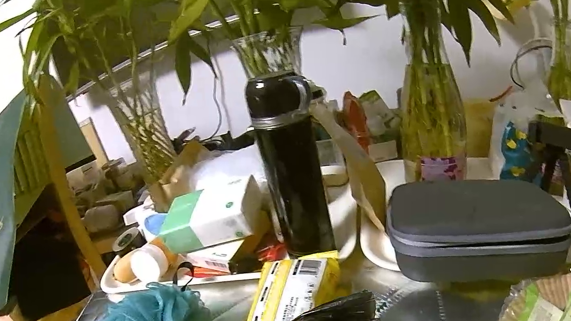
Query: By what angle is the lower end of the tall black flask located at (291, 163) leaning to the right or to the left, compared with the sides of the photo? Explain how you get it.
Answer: Ends: lower (311, 254); upper (271, 73)
Result: 12 degrees right
